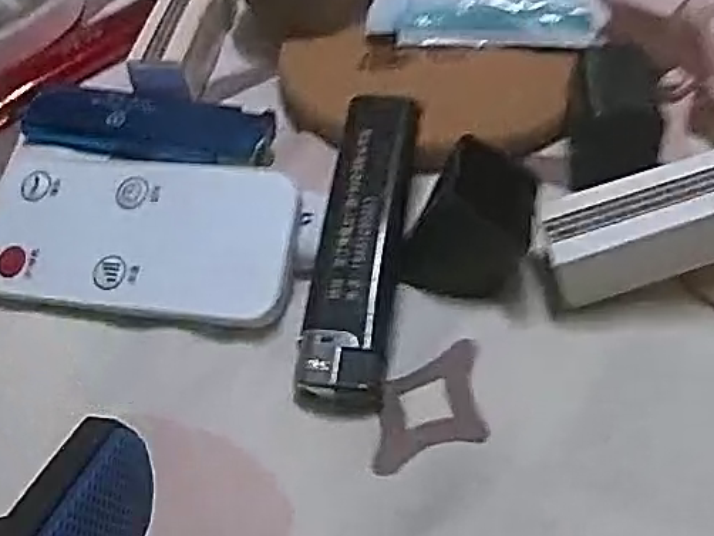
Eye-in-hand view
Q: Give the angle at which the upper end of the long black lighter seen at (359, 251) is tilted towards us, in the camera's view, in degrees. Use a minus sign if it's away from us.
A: -32
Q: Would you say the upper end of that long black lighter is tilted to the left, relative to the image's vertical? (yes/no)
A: No
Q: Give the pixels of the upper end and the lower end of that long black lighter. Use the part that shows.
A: (387, 95) and (335, 408)
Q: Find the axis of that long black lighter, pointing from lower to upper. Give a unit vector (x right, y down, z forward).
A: x=0.14, y=-0.85, z=0.50
